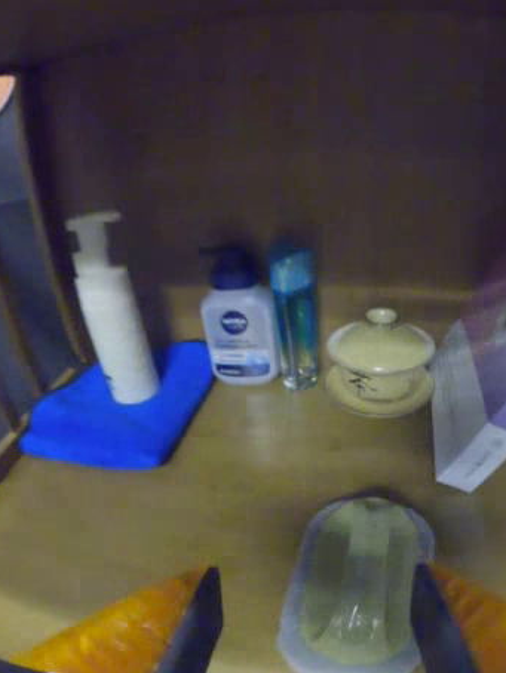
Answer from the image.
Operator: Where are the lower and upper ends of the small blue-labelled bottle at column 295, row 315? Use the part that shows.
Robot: column 304, row 389 and column 287, row 241
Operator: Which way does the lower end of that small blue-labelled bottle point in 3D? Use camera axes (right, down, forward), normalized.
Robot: [0.14, 0.85, 0.51]
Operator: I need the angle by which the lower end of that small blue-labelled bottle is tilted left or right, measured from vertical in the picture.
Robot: 6 deg right
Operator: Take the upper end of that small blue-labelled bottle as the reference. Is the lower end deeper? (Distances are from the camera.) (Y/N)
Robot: Y
